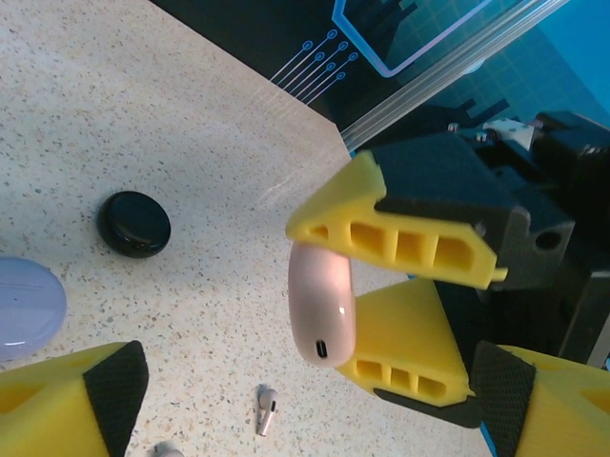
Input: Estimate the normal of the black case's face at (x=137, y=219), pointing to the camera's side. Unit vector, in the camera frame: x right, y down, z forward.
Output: (0.74, -0.47, -0.48)
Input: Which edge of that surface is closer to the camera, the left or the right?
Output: left
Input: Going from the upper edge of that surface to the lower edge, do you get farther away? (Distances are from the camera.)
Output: no
